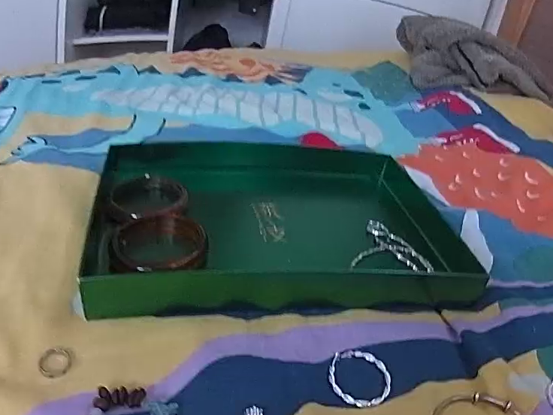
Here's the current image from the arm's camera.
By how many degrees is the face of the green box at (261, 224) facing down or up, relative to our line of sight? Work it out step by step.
Normal (right, down, forward): x=0.16, y=-0.86, z=-0.48
Result: up by 59°

